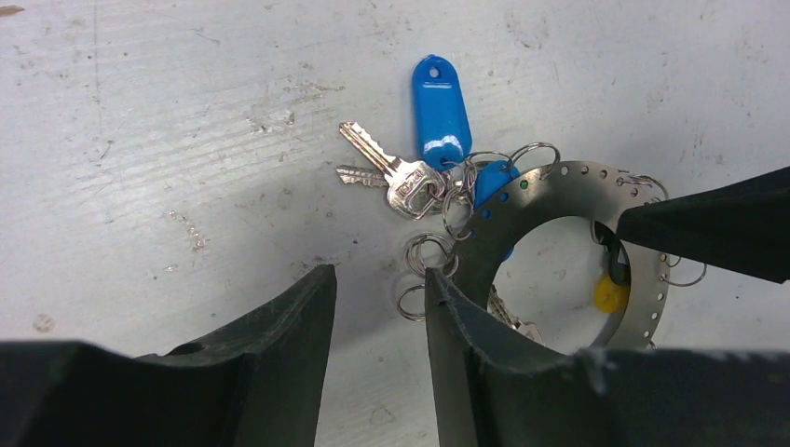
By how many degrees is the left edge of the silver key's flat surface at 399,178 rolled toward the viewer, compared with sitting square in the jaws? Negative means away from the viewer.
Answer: 17
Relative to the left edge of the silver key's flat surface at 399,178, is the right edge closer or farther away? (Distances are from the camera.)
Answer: Farther away.
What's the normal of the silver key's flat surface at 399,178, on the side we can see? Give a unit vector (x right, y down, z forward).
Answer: (0.28, 0.12, -0.95)
